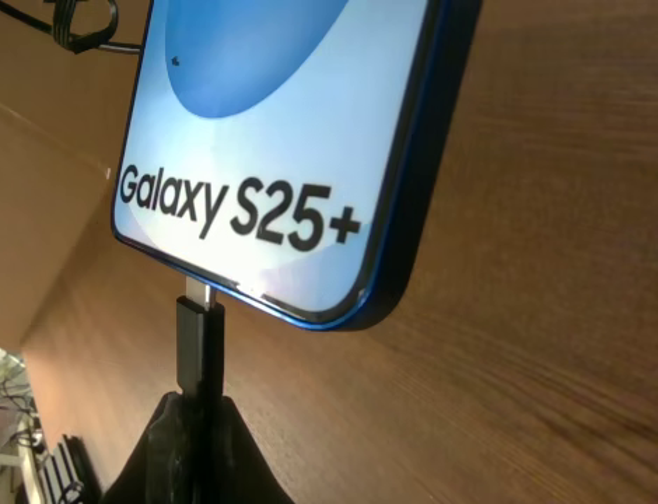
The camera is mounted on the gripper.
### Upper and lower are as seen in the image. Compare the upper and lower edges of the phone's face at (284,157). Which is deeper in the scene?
upper

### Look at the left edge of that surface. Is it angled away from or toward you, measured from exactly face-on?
away

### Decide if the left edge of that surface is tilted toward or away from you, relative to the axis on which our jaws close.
away

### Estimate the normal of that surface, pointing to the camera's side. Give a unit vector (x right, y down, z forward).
(-0.59, -0.13, -0.80)

